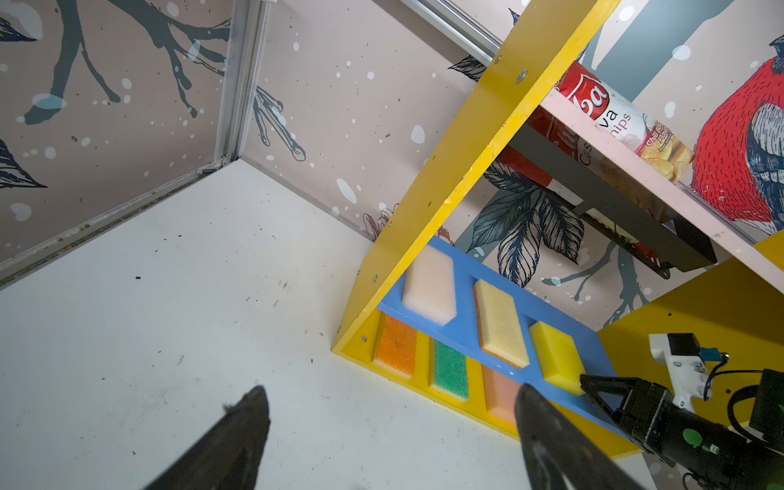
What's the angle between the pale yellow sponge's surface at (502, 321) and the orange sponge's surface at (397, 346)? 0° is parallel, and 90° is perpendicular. 2 deg
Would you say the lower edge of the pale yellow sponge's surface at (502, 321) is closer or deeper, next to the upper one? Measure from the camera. Closer
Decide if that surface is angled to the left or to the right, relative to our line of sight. To the right
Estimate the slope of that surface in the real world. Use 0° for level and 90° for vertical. 1 deg
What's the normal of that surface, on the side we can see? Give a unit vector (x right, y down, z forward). [0.48, -0.64, -0.60]
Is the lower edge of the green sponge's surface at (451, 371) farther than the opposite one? No
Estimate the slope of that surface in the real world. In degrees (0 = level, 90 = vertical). 2 deg
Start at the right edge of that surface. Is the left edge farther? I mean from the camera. No
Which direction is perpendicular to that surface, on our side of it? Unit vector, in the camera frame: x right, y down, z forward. [0.45, -0.65, -0.61]
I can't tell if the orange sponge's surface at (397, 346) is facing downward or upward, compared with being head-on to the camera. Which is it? Upward
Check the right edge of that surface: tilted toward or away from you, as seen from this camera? Away from me
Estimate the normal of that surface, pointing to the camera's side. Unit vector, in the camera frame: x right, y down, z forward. [0.45, -0.63, -0.63]
